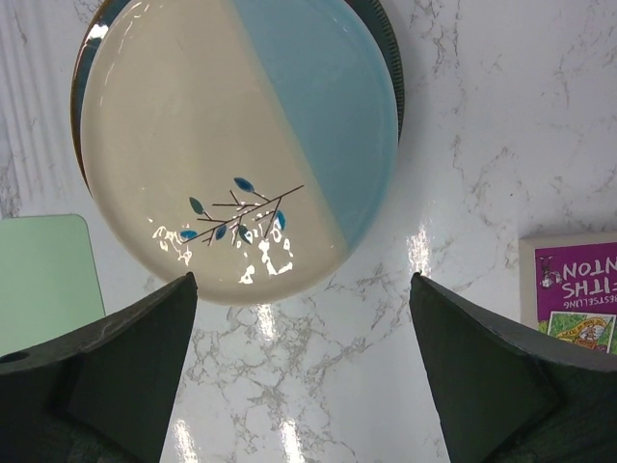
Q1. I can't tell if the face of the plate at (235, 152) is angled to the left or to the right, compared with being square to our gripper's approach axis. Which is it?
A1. left

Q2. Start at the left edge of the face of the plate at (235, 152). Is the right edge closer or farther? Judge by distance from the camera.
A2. closer

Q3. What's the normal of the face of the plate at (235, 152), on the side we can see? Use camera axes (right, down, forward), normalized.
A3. x=-0.21, y=0.13, z=-0.97

